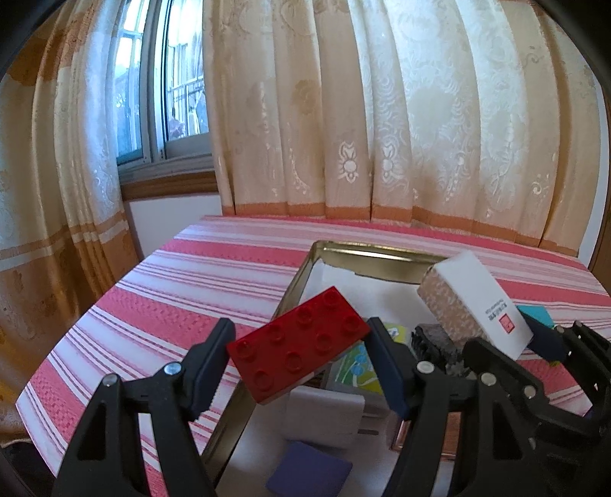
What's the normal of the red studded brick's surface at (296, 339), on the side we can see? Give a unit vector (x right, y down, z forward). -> [0.06, -0.62, -0.78]
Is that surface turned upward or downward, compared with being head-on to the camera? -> Upward
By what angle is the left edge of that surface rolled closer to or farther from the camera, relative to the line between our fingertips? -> 1° closer to the camera
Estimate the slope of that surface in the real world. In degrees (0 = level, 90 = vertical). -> 25°
